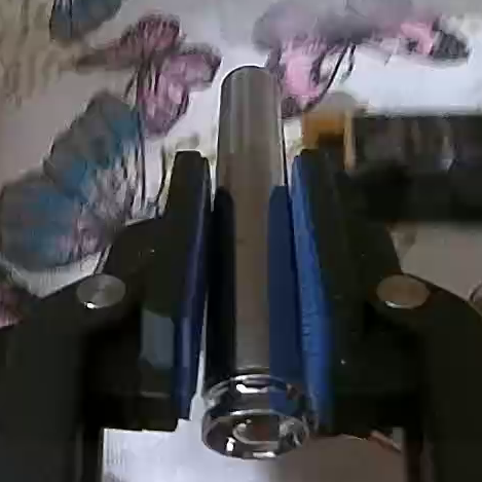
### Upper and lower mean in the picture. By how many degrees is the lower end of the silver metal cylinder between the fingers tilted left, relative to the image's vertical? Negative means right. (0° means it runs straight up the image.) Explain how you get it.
Ends: lower (255, 458); upper (247, 67)
Result: -1

